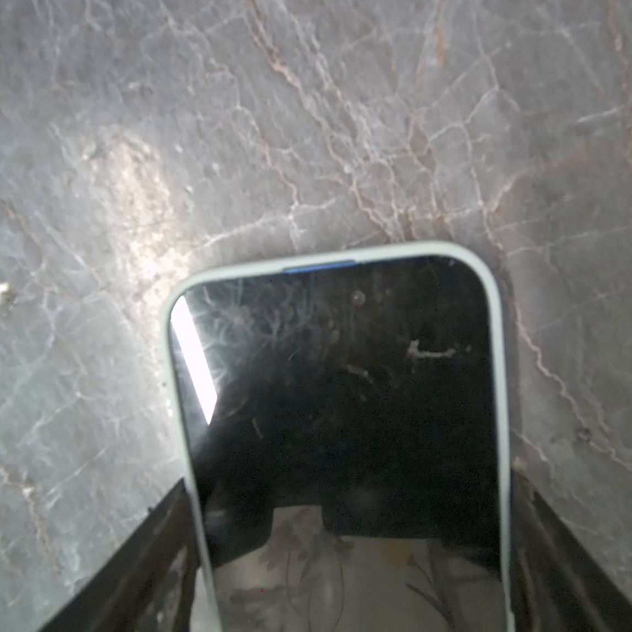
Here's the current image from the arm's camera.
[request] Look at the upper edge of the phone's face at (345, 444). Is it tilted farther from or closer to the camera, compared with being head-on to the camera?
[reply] Closer
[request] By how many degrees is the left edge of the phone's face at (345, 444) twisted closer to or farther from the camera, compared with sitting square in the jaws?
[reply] 3 degrees farther
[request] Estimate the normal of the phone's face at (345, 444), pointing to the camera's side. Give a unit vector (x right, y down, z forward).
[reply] x=-0.13, y=0.22, z=-0.97
